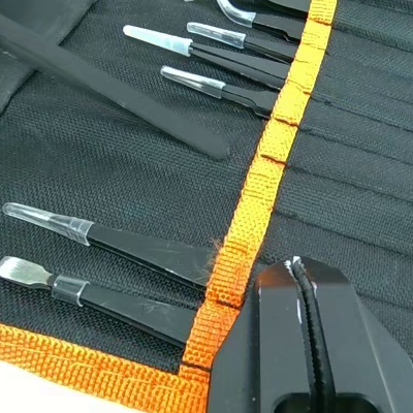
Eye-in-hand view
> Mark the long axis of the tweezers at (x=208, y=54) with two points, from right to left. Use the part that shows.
(x=286, y=77) and (x=123, y=28)
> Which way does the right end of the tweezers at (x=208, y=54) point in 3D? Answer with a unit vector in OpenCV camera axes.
(0.93, 0.31, -0.21)
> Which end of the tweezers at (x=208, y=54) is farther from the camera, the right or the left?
Left.
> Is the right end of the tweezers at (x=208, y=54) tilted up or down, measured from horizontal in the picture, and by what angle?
17 degrees down.
